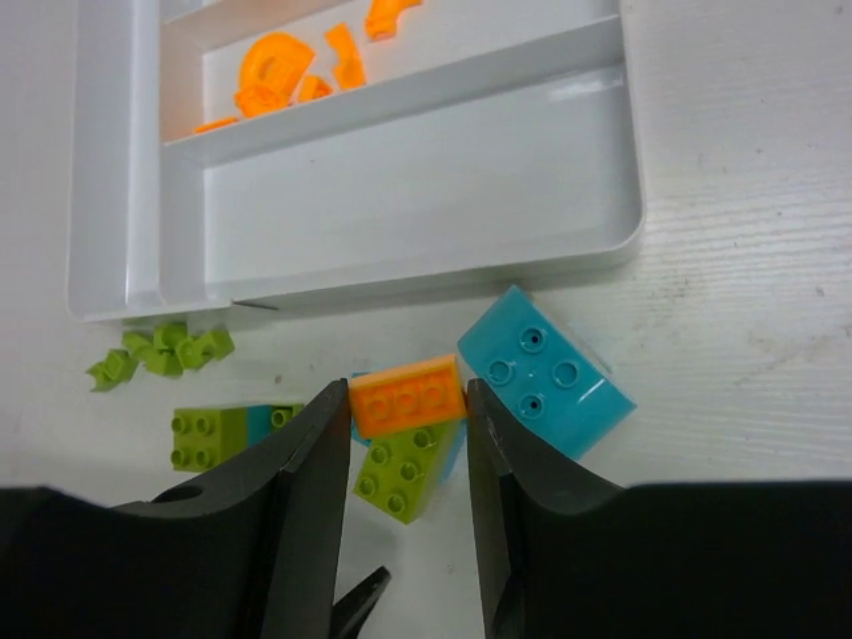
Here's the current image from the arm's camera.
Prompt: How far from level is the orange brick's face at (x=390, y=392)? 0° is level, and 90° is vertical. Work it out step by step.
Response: Normal (right, down, forward): [-0.02, -0.03, -1.00]
Up: [-0.38, -0.07, -0.92]
Result: 22°

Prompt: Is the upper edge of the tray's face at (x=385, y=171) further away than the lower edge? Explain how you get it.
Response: Normal (right, down, forward): [-0.38, -0.07, -0.92]
Result: yep

